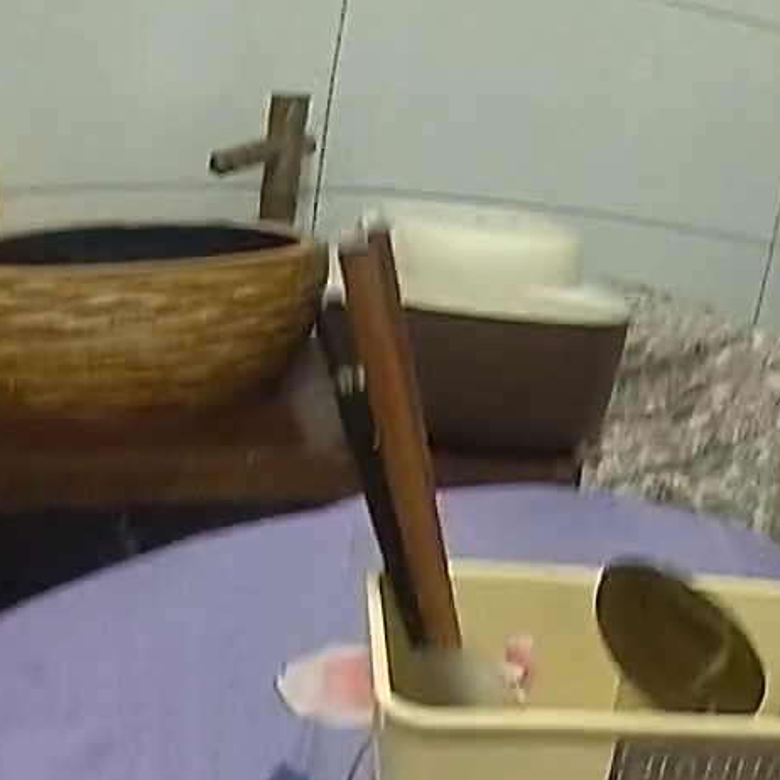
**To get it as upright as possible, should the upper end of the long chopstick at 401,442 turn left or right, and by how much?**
turn it 17° right

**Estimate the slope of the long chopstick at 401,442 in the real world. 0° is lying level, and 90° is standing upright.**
73°

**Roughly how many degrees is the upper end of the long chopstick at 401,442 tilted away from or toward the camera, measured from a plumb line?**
1° toward

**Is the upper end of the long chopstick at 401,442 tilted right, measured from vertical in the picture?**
no

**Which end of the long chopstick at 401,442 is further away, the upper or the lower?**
lower

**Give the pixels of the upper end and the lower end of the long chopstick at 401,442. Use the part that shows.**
359,231 and 447,653

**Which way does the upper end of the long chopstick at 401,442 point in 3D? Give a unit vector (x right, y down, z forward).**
(-0.20, -0.94, -0.28)

